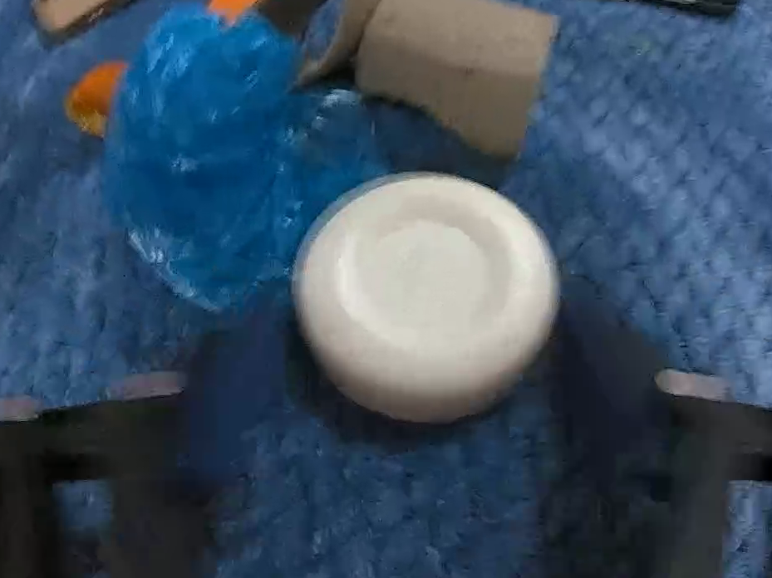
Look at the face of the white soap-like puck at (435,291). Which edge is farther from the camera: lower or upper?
upper
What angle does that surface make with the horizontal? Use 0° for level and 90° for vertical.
2°
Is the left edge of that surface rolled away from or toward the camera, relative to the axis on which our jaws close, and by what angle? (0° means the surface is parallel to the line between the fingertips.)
away by 2°
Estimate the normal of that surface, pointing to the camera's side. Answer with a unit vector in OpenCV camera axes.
[-0.08, -0.43, -0.90]
